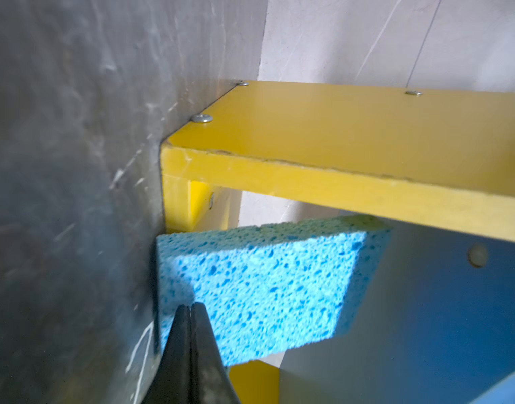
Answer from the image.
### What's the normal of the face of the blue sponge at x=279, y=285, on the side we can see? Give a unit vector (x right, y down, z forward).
[0.48, 0.37, -0.79]

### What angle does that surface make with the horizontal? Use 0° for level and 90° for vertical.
56°

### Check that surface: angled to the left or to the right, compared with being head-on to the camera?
to the right

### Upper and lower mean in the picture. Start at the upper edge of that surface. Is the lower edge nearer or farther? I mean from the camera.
farther

